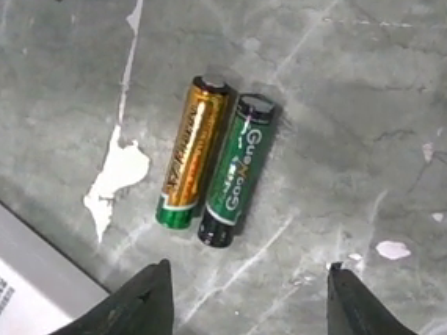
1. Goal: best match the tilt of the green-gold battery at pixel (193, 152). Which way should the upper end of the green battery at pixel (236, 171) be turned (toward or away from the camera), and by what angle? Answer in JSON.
{"turn": "none", "degrees": 0}
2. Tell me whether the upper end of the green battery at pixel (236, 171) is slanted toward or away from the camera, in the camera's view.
Toward
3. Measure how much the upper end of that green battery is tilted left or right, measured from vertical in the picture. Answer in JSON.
{"direction": "right", "degrees": 20}
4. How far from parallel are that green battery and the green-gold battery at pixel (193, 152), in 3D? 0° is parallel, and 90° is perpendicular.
1 degree
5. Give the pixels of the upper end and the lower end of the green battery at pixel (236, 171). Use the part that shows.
(263, 96) and (210, 246)
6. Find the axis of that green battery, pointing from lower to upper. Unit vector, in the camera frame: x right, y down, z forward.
[0.30, -0.88, -0.37]
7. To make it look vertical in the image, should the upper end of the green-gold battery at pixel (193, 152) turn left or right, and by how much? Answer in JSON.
{"turn": "left", "degrees": 16}
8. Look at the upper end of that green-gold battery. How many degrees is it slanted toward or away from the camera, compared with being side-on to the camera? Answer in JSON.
{"direction": "toward", "degrees": 22}
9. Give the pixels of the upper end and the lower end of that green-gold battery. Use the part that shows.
(215, 76) and (171, 228)
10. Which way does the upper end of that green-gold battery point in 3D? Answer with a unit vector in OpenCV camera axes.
[0.28, -0.88, -0.38]
